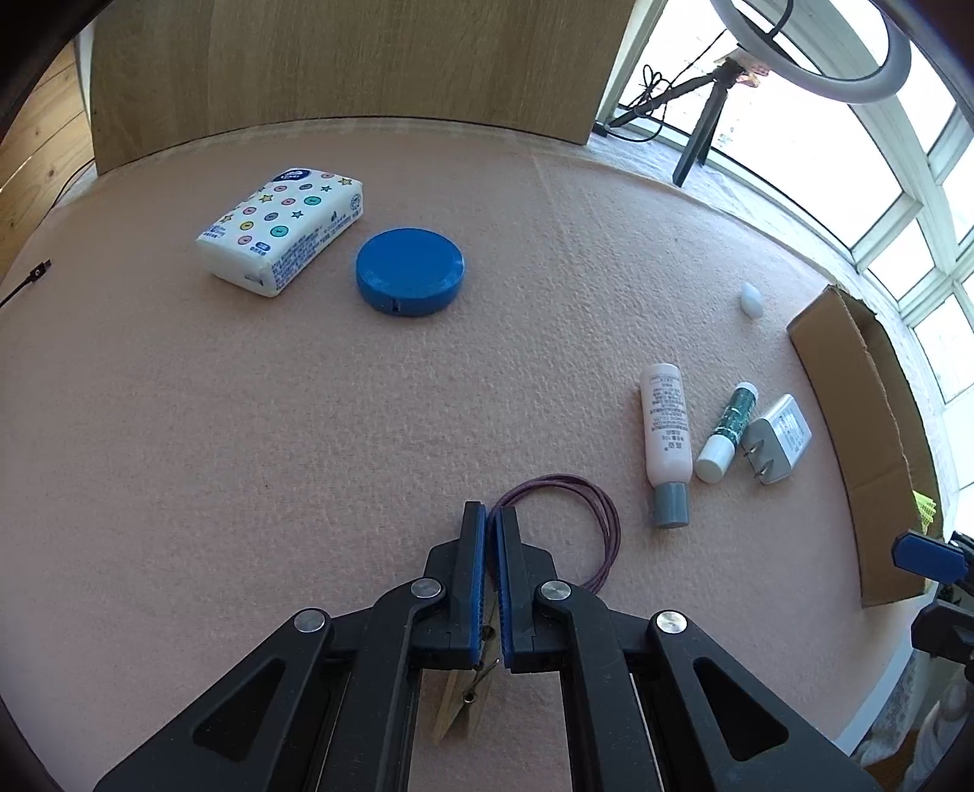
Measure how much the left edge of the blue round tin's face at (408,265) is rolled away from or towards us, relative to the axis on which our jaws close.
Towards us by 13 deg
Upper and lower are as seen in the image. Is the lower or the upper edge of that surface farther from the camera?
The upper edge
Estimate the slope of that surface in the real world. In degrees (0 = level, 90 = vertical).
1 deg
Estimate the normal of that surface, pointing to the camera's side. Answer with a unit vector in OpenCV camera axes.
[0.23, -0.45, -0.86]
